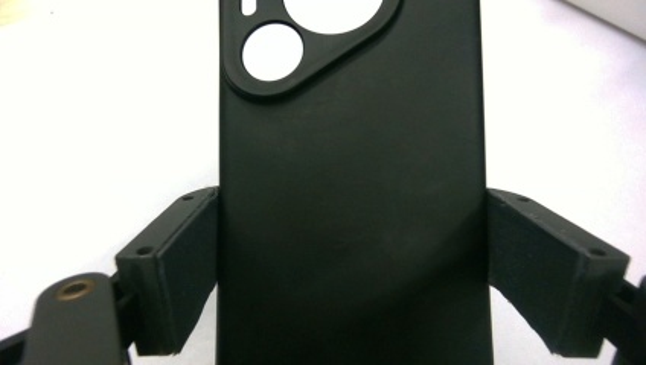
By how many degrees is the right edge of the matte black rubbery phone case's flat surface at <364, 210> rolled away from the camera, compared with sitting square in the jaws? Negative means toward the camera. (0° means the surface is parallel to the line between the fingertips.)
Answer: -5
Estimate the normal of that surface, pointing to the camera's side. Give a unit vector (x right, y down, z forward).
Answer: (-0.09, -0.01, -1.00)
